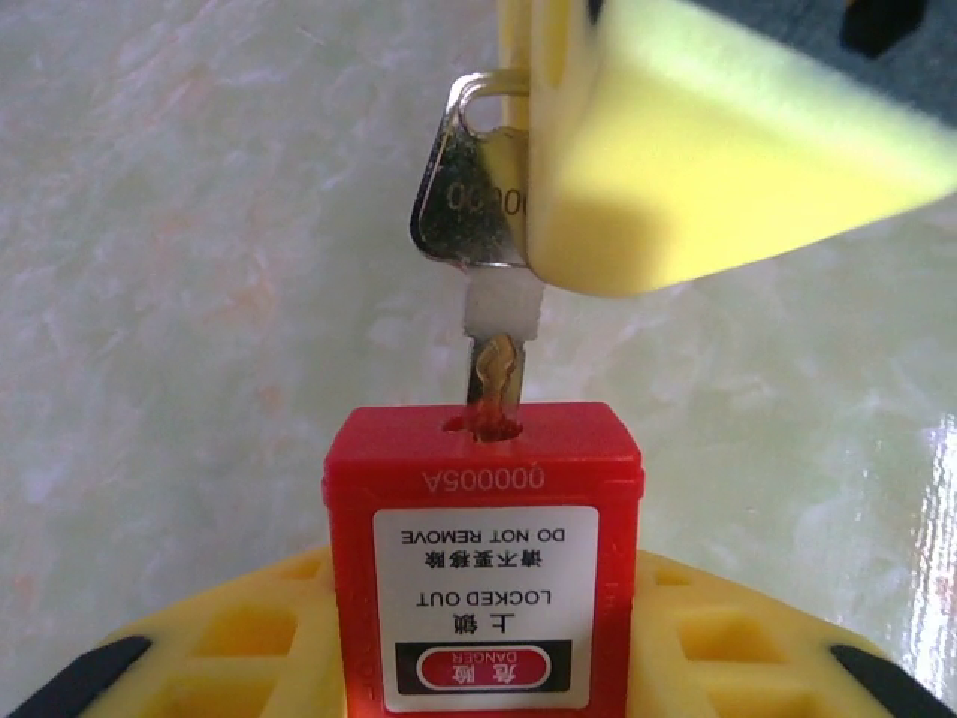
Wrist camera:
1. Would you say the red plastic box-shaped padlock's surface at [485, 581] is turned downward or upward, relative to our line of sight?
down
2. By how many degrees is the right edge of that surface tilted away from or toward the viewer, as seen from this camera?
away by 2 degrees
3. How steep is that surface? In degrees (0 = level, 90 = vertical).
39 degrees
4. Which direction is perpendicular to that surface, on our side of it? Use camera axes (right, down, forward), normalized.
(0.02, 0.25, -0.97)
